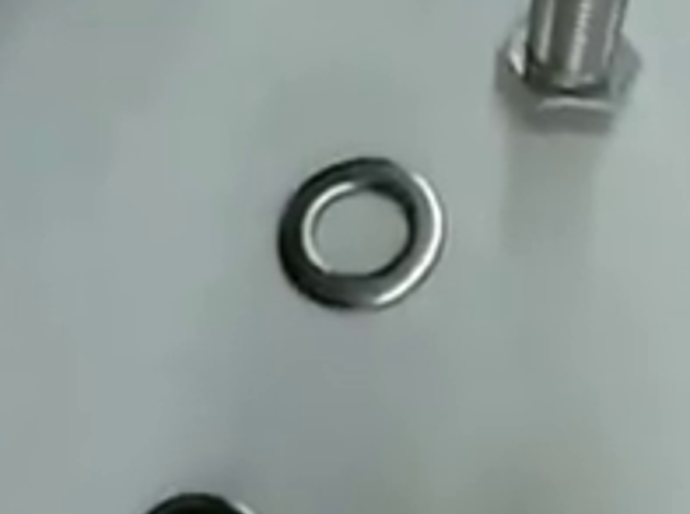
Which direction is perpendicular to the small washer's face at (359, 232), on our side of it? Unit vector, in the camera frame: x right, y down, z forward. [-0.17, -0.41, -0.90]
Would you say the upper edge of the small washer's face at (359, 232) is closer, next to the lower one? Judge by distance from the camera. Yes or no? no
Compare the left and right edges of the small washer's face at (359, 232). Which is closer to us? the right edge
